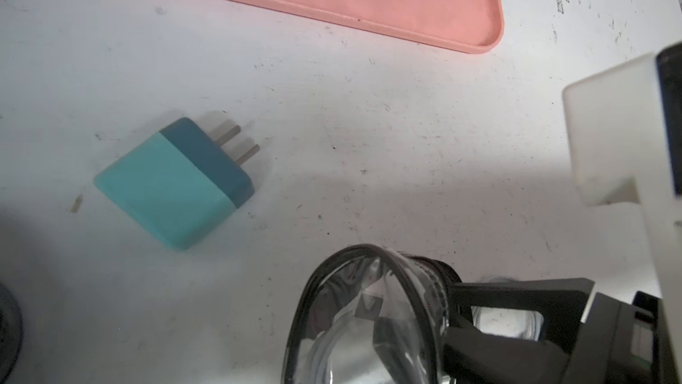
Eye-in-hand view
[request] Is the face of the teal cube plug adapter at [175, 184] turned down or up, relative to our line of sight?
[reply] up
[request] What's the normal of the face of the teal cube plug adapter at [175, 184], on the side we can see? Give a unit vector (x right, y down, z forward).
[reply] x=0.15, y=-0.25, z=-0.96
